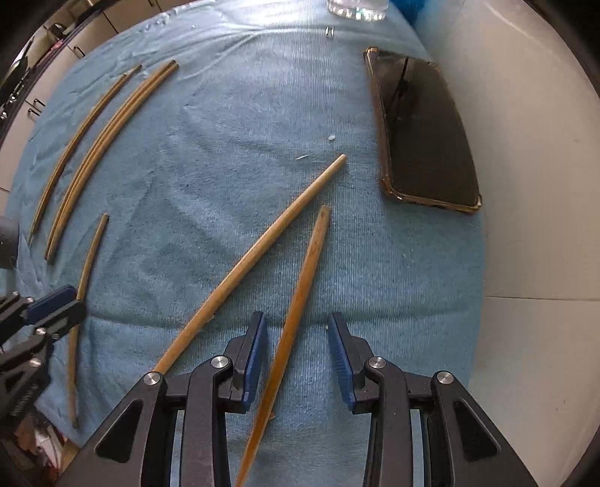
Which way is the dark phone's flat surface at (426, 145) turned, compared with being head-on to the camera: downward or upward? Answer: up
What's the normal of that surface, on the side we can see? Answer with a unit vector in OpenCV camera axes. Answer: [-0.07, -0.14, -0.99]
